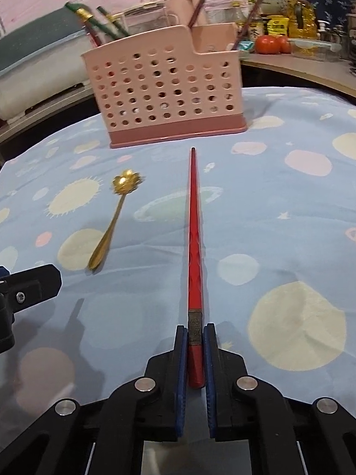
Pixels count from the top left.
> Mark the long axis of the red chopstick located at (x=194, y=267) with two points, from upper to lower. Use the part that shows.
(x=193, y=147) and (x=196, y=388)
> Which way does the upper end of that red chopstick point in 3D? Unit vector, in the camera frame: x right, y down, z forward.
(0.04, -0.68, 0.73)
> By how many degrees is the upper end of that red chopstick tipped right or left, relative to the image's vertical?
1° left
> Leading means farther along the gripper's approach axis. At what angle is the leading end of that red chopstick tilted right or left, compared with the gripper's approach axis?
1° left
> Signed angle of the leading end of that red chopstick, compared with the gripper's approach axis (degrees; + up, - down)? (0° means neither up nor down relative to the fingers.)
35
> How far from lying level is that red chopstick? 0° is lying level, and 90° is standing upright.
2°
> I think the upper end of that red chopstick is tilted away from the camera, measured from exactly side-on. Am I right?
Yes
